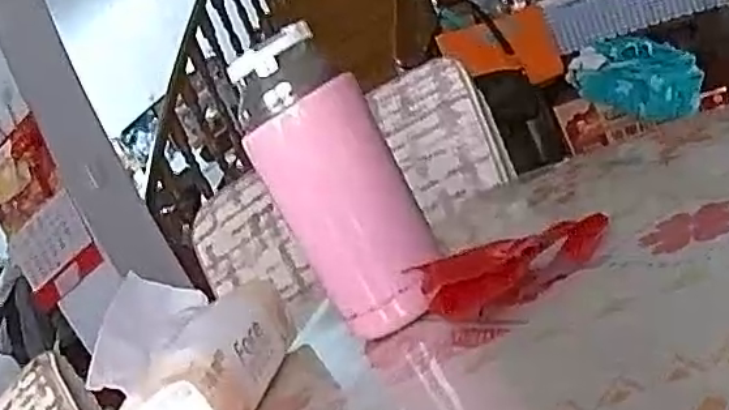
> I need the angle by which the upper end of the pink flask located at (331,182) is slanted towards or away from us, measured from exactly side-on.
2° towards us
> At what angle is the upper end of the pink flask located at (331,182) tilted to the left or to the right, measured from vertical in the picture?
26° to the left
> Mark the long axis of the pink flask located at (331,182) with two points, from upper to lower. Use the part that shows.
(265,39) and (406,324)
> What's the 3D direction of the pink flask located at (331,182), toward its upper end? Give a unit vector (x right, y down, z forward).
x=-0.48, y=-0.87, z=-0.07
